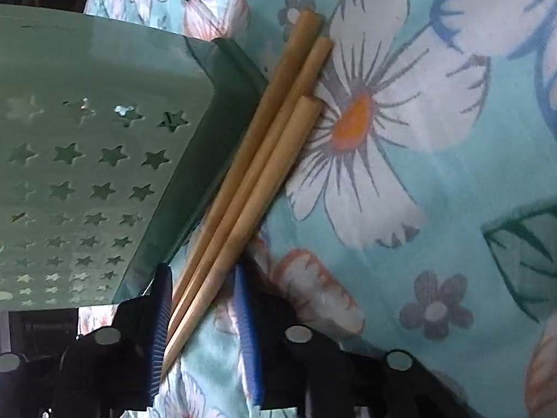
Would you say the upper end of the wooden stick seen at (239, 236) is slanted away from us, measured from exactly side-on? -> nope
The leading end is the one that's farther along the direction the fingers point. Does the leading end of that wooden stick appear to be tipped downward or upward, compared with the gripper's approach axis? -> down
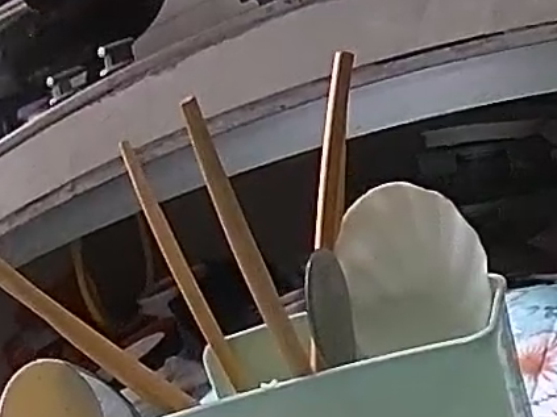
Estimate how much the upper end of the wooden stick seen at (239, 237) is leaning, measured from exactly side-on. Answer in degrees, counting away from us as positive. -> -33
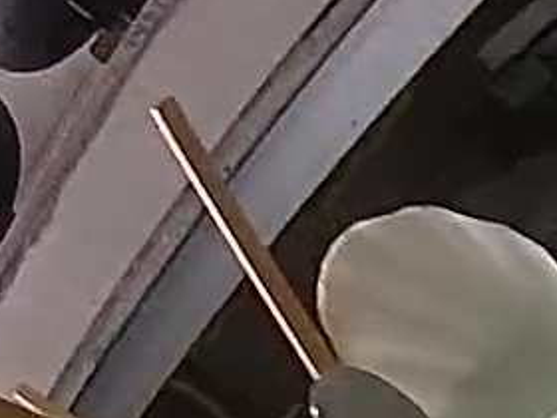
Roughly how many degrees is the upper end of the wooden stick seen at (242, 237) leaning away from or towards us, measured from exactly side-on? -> 6° away
